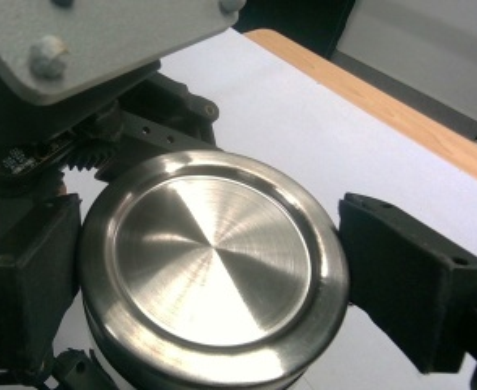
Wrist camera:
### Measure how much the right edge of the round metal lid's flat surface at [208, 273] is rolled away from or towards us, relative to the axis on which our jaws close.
away from us by 4 deg

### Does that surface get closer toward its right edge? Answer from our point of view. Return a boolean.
false

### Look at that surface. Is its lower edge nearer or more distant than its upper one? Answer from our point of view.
nearer

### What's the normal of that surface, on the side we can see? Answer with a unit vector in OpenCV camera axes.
x=0.22, y=-0.58, z=-0.78

